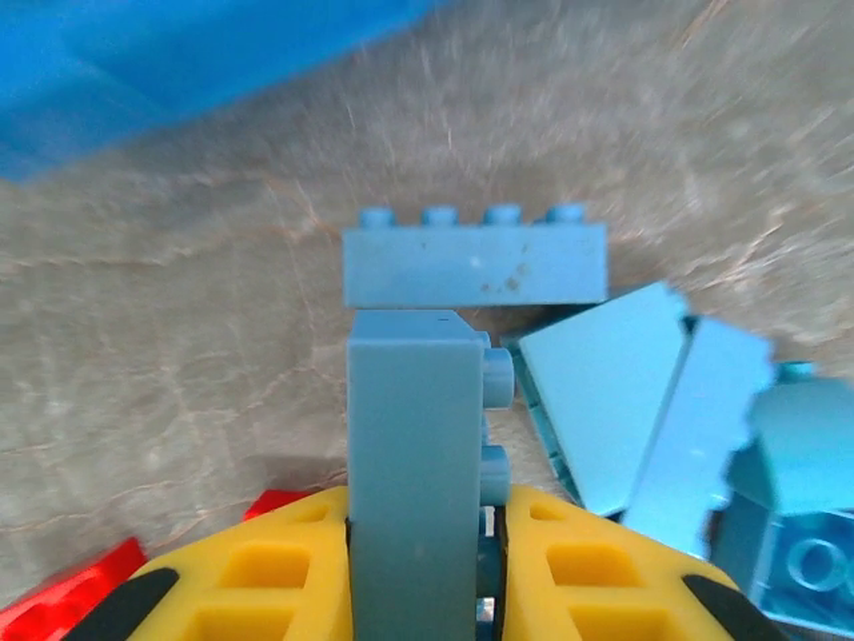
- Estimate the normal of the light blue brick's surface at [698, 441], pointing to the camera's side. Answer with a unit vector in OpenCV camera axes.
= x=0.03, y=0.01, z=-1.00
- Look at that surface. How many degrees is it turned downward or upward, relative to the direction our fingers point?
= 25° up
